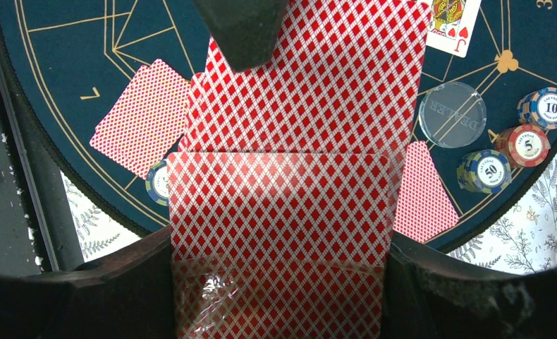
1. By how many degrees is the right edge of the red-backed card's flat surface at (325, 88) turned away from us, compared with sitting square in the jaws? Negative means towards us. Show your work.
Normal (right, down, forward): [-0.07, 0.05, -1.00]
Line between the fingertips: [1.00, -0.01, -0.01]
Result: -4
